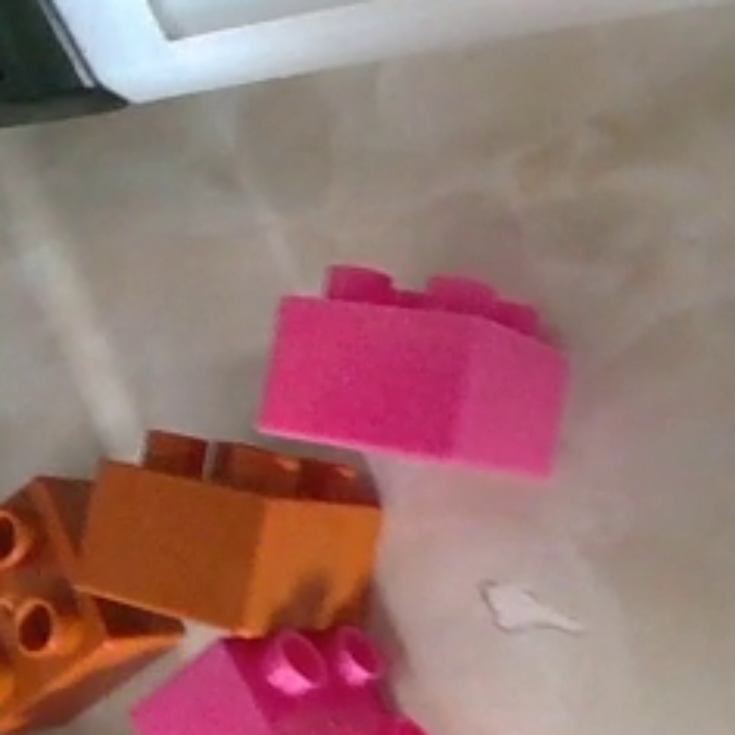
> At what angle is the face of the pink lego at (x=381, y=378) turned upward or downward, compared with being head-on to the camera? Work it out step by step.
Normal (right, down, forward): (-0.49, -0.19, -0.85)
Result: 12 deg upward
